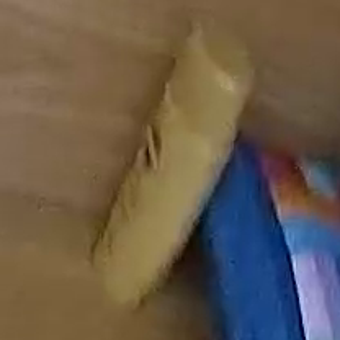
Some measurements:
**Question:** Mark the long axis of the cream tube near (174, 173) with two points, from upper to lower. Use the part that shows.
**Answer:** (227, 38) and (112, 303)

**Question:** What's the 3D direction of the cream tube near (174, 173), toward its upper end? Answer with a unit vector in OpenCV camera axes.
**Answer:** [0.37, -0.78, -0.51]

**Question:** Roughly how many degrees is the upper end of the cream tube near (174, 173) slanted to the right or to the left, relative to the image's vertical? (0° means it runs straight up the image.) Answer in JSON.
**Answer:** {"direction": "right", "degrees": 23}

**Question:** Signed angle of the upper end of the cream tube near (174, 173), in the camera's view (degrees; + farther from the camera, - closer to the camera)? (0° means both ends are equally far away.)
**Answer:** -31

